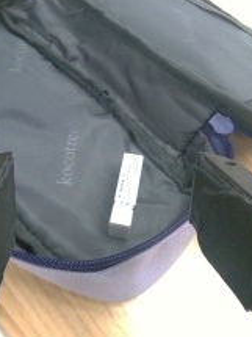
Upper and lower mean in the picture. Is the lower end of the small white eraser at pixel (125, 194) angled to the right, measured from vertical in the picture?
no
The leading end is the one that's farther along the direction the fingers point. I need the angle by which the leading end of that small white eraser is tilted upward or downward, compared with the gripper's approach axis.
up by 40 deg
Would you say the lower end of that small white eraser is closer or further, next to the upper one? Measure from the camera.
closer
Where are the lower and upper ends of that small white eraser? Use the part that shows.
(117, 237) and (134, 153)
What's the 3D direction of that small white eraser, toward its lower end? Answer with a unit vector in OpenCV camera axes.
(-0.17, 0.84, -0.52)
